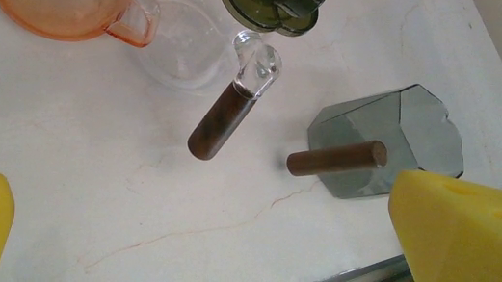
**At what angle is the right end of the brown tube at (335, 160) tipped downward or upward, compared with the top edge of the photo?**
up by 7 degrees

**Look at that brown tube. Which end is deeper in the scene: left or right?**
left

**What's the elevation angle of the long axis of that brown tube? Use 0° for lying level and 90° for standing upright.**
85 degrees

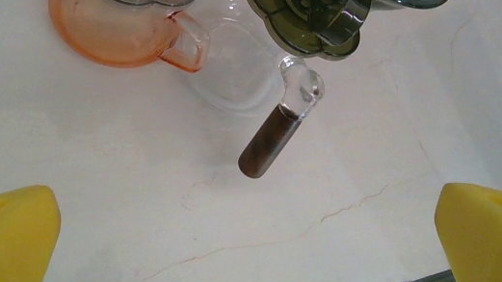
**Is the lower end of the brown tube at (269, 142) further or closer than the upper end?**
further

